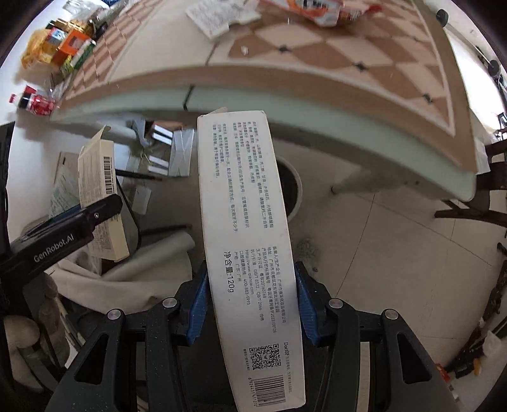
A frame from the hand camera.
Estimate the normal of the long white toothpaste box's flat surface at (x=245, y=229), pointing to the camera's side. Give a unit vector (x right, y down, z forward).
[0.08, -0.25, -0.96]
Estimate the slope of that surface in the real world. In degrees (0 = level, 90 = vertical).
26 degrees
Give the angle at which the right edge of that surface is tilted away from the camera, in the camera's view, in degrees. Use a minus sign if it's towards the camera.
3
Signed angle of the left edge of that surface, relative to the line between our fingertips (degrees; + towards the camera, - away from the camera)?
4
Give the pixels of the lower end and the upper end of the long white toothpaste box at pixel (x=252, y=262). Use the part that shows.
(x=274, y=411) and (x=232, y=109)
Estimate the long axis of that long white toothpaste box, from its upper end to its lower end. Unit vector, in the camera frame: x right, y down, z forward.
[0.14, 0.97, -0.22]
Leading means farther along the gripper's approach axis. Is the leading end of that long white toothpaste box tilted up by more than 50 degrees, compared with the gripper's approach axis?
yes
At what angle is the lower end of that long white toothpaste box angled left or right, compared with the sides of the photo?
8 degrees right
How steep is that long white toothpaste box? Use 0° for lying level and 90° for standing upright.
14 degrees
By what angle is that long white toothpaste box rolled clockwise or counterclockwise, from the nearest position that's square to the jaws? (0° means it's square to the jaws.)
9 degrees counterclockwise
